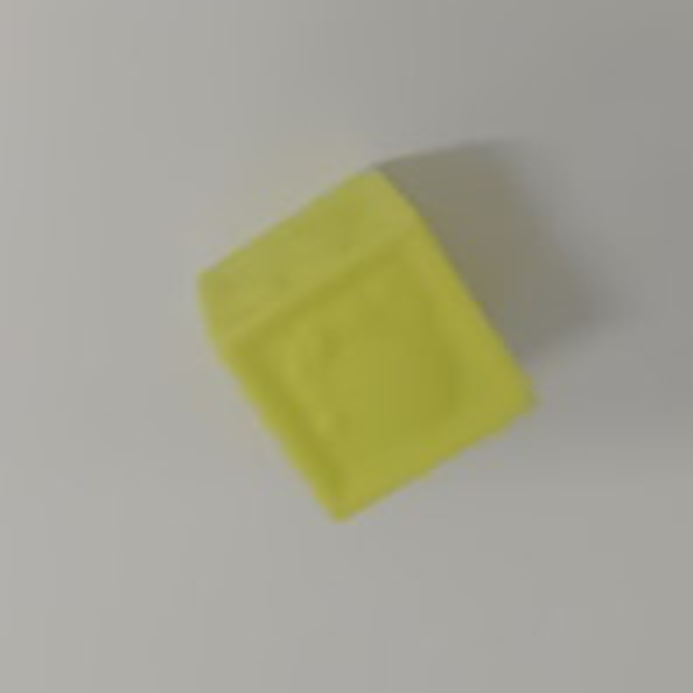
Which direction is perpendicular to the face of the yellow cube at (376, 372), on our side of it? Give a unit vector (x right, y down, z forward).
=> (0.11, 0.27, -0.96)
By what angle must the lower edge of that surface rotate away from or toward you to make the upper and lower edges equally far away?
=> Turn it toward me by 17°.
